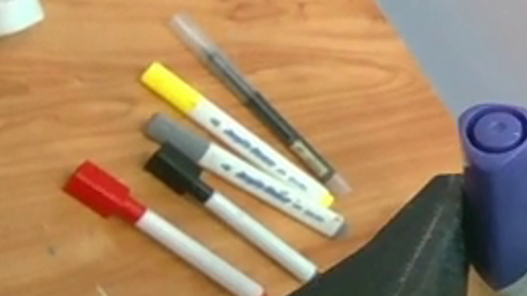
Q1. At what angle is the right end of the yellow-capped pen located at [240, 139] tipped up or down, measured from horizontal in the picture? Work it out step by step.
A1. Ends: right [332, 204]; left [144, 70]
Result: 35° down

